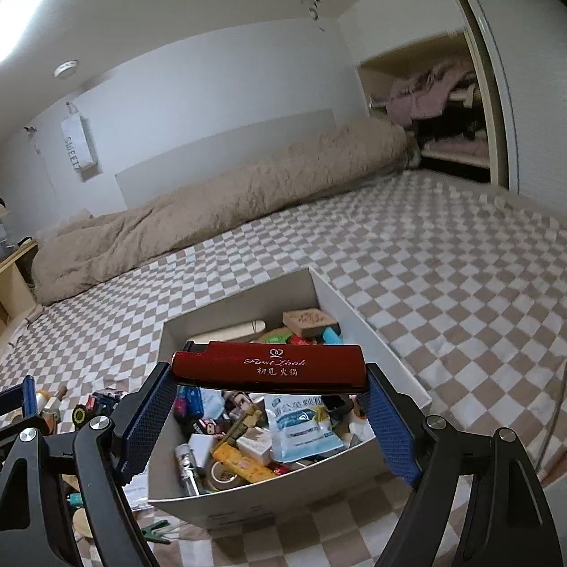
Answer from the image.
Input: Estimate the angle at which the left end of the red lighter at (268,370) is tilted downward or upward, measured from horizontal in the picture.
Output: 2° up
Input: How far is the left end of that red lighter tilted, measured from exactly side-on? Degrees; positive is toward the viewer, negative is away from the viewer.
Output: -3
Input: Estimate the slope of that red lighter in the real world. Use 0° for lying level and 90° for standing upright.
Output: 16°
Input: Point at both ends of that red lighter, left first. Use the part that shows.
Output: (171,364) and (366,370)
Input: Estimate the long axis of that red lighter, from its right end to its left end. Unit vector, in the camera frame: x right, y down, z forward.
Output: (-1.00, -0.01, 0.01)
